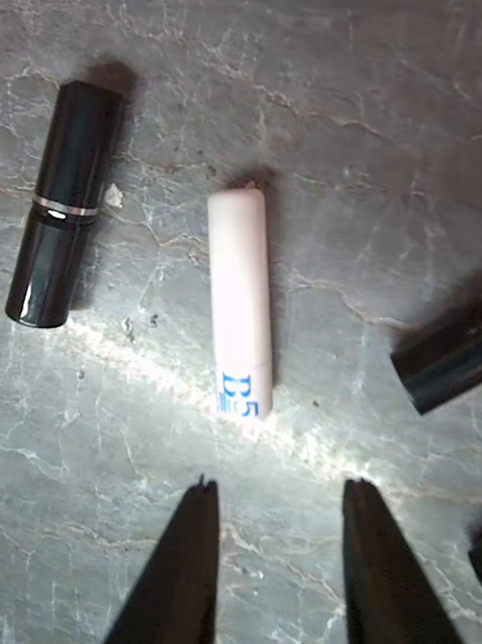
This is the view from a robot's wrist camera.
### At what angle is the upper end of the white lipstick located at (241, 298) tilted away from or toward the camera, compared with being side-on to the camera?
6° toward the camera

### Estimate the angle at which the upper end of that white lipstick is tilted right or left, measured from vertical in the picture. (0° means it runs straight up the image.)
3° left

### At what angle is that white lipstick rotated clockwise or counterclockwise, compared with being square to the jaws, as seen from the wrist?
4° counterclockwise

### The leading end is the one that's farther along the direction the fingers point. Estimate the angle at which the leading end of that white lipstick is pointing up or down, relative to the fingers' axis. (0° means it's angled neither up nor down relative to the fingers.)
61° up

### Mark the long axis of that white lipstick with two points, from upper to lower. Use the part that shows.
(235, 183) and (248, 420)

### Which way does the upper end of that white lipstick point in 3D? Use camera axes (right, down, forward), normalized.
(-0.06, -0.99, -0.14)

